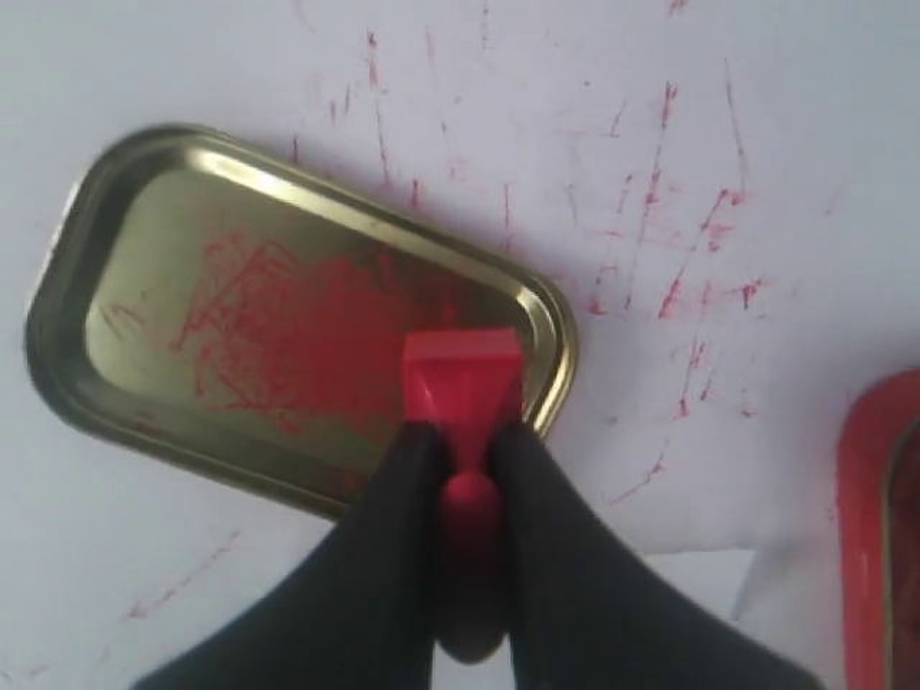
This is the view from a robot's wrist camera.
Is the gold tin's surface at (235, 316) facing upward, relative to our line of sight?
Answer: no
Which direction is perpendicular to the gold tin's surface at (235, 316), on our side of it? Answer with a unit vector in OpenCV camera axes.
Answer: (0.09, 0.20, -0.97)
